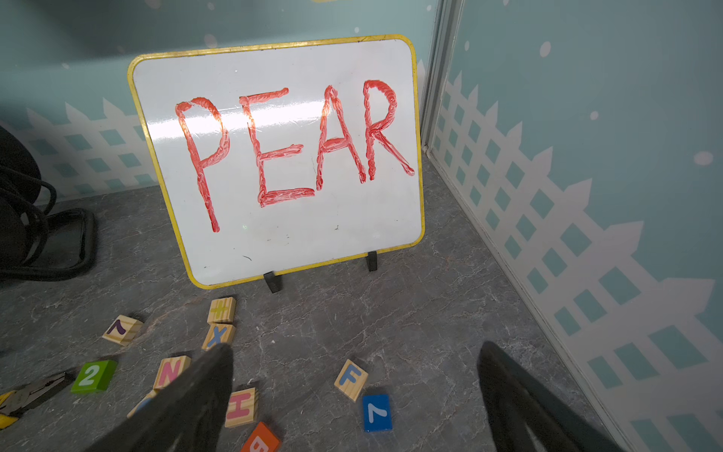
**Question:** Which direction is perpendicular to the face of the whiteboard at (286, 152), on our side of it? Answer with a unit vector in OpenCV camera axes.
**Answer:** [0.22, 0.26, -0.94]

